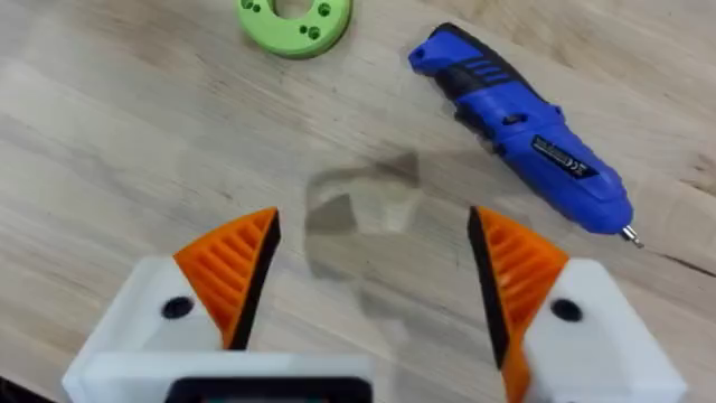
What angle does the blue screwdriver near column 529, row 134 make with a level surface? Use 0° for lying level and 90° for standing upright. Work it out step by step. Ends: upper column 430, row 31; lower column 639, row 248
Axis, lower to upper (right, down, forward): x=-0.64, y=-0.75, z=0.15
Up: x=-0.07, y=0.09, z=-0.99
Result: 10°
